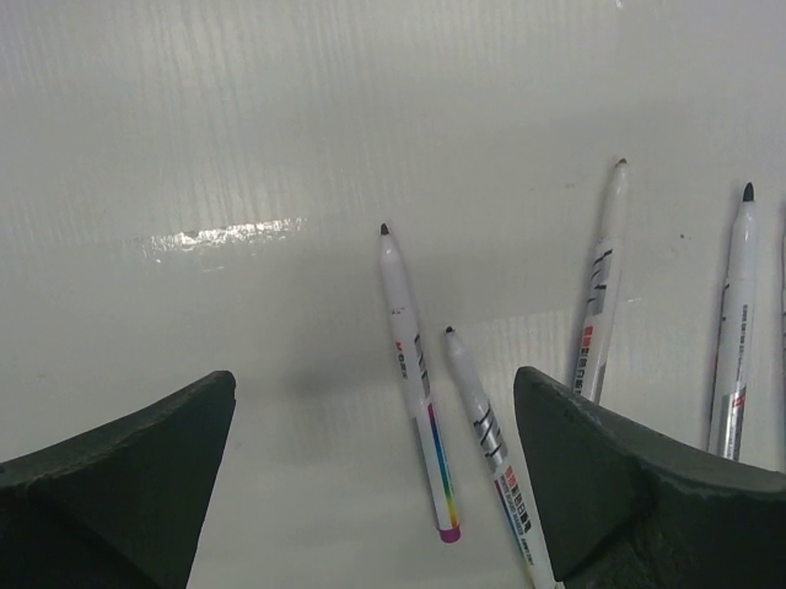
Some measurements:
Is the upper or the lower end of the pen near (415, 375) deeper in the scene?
The lower end.
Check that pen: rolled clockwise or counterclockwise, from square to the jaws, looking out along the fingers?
Counterclockwise.
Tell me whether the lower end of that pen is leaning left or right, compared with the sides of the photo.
Right.
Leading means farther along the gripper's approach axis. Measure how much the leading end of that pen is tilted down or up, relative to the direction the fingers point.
51° up.
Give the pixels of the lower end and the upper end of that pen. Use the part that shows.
(452, 542) and (381, 224)
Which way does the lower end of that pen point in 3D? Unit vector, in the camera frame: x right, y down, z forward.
[0.22, 0.97, 0.13]
